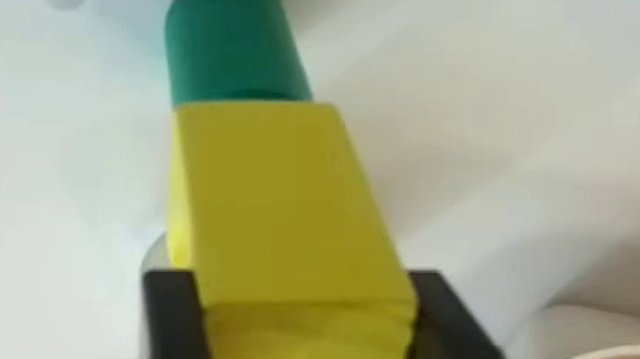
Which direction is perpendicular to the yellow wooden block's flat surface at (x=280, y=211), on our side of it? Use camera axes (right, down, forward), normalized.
x=0.08, y=-0.84, z=-0.53
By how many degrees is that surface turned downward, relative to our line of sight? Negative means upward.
-56
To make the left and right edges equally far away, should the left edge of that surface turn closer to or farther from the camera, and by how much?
turn it farther from the camera by 7°
